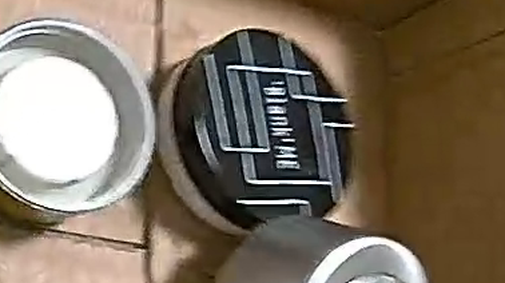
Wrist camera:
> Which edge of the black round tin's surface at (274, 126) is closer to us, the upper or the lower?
The lower edge
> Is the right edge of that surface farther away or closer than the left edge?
Farther away
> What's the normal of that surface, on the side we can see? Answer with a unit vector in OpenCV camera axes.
x=0.57, y=-0.25, z=-0.78
